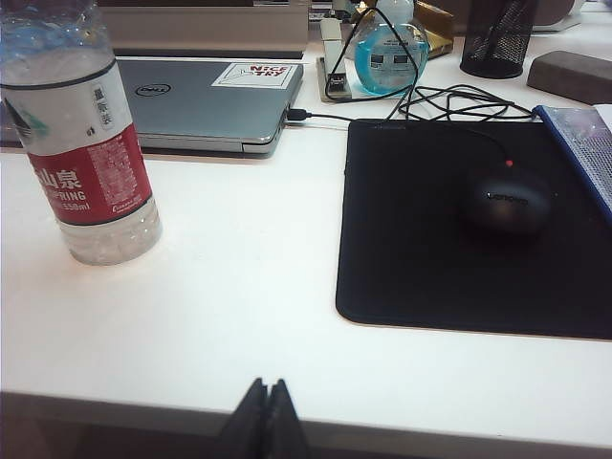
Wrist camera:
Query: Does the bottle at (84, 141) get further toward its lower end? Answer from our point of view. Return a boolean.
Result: True
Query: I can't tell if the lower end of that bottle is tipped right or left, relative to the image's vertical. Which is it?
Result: Right
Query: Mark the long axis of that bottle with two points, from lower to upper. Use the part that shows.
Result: (123, 261) and (40, 2)
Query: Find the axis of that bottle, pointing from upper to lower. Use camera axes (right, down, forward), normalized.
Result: (0.00, 0.80, 0.60)
